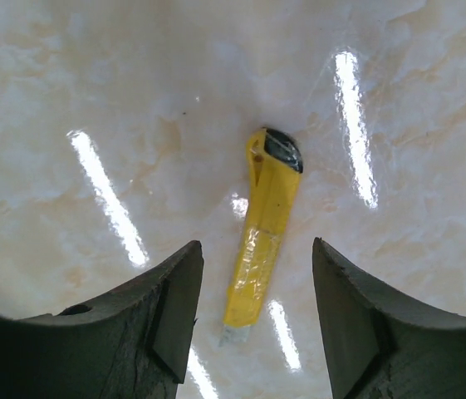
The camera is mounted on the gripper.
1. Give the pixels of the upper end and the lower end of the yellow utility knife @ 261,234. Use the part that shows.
286,131 and 235,343
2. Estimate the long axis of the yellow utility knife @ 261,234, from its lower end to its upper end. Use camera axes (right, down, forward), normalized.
[0.18, -0.91, -0.36]
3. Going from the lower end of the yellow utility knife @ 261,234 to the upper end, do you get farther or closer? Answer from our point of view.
Closer.
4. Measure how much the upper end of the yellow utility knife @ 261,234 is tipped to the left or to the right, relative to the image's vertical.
To the right by 14°.
